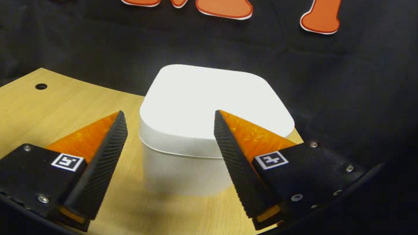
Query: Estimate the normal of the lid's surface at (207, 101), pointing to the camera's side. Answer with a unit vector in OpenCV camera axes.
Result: (0.20, -0.73, -0.65)
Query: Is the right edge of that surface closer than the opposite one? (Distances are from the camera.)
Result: No.
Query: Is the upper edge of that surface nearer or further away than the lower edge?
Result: Further away.
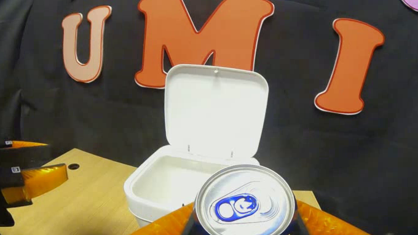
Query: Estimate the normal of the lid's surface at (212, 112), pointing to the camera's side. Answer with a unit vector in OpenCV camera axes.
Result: (-0.21, 0.37, -0.91)
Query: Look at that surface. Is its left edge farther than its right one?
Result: Yes.
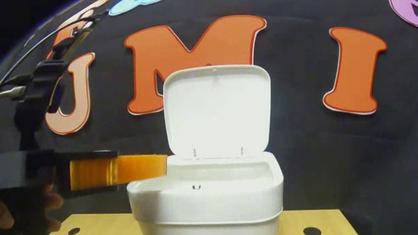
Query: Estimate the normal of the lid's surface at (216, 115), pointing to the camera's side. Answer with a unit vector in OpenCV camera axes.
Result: (-0.16, 0.14, -0.98)
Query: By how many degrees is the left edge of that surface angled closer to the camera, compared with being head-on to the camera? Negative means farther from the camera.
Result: -8
